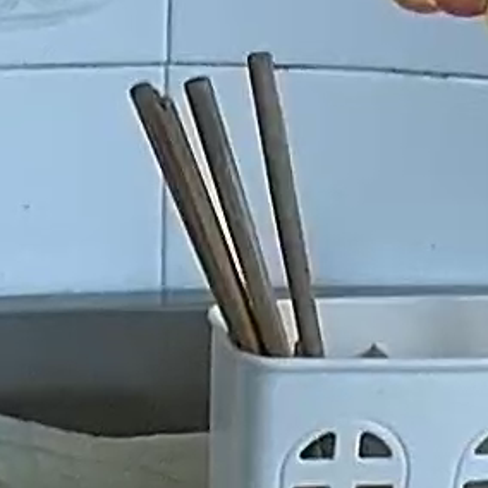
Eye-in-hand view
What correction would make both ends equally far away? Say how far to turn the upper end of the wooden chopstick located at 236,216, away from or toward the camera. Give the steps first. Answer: Ends: upper 195,75; lower 277,358
Axis, lower to upper (right, down, forward): [-0.24, -0.82, -0.52]
Result: turn it away from the camera by 30 degrees
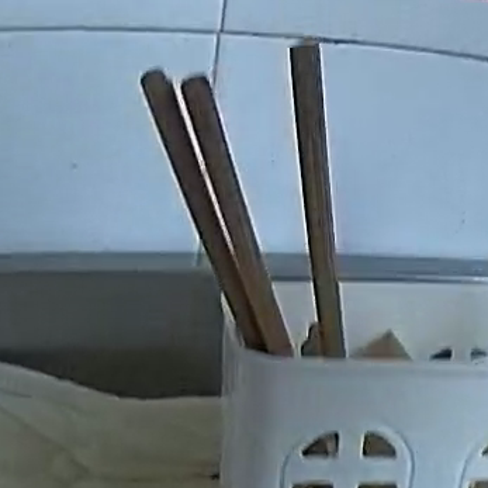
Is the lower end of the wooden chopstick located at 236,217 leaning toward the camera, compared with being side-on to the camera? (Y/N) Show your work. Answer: Ends: lower 284,358; upper 191,75
Axis, upper to lower (right, down, forward): [0.26, 0.75, 0.61]
Result: N
